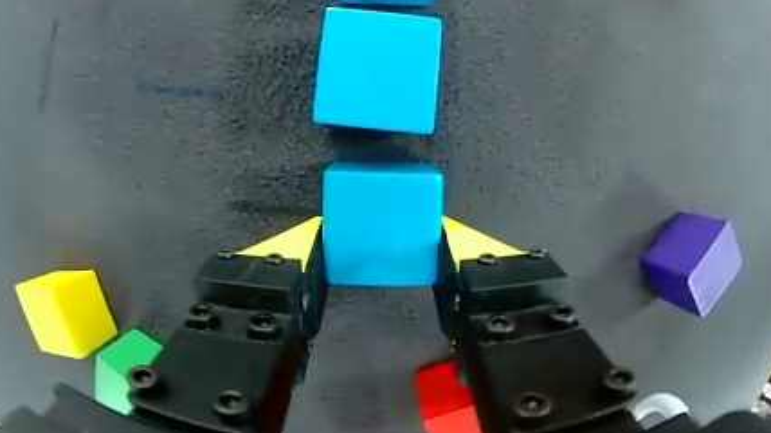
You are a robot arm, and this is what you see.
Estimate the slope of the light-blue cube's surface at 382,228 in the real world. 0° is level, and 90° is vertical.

1°

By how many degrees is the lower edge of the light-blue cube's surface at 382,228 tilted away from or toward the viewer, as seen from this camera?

16° away

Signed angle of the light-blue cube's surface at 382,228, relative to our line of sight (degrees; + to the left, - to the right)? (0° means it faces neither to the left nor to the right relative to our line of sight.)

-1

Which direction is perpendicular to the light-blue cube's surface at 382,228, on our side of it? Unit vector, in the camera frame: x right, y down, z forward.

[0.03, 0.25, -0.97]

